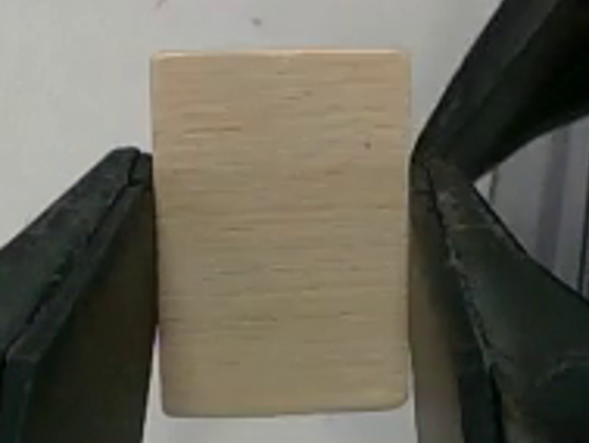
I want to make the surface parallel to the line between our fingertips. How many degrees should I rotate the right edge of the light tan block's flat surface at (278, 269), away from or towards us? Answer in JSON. {"turn": "towards", "degrees": 2}
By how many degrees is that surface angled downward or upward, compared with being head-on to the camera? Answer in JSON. {"direction": "down", "degrees": 18}
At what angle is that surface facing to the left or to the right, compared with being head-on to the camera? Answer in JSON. {"direction": "left", "degrees": 1}
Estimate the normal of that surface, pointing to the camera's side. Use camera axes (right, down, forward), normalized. [0.00, 0.27, -0.96]
